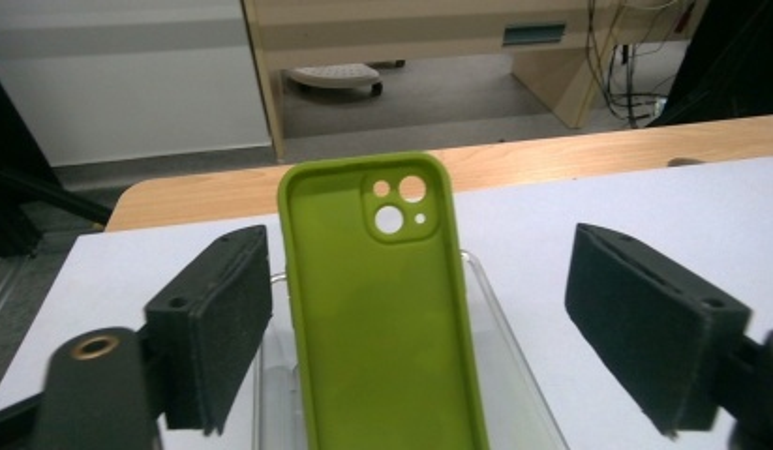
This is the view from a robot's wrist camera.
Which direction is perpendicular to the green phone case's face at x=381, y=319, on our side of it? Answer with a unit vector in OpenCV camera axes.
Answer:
x=0.11, y=-0.08, z=-0.99
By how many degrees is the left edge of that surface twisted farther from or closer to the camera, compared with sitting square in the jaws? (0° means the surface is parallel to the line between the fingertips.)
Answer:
5 deg closer
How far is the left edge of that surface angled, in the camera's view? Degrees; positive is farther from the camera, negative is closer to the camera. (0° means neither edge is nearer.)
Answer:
-5
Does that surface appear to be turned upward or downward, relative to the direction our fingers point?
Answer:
up
